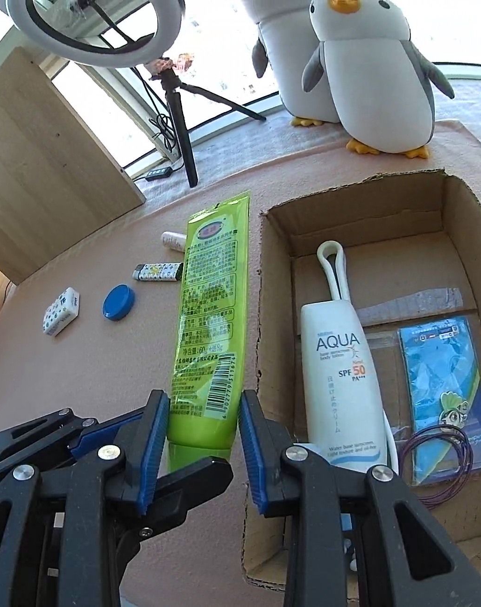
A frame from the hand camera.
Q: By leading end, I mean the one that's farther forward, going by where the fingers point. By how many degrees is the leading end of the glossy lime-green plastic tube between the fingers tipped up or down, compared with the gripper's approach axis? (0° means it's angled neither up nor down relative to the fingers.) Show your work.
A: Ends: upper (219, 189); lower (200, 476)
Axis, lower to upper (right, down, forward): [0.02, -0.91, 0.41]
Fingers: [-0.13, -0.19, 0.97]
Result: 56 deg up
